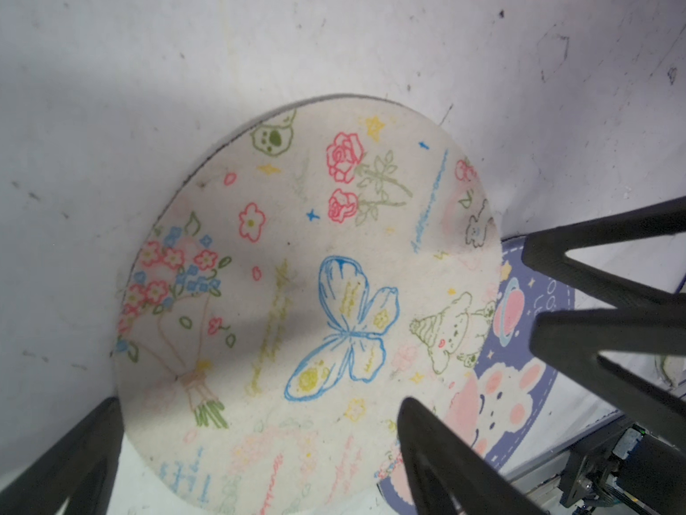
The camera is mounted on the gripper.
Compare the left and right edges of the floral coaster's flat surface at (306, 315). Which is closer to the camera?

Left.

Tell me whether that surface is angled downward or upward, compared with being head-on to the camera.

Down.

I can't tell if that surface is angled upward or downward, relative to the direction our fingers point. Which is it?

Up.

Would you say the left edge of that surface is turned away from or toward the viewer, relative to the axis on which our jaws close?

Toward.

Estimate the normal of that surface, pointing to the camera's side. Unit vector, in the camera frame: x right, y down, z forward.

(0.60, 0.28, -0.75)

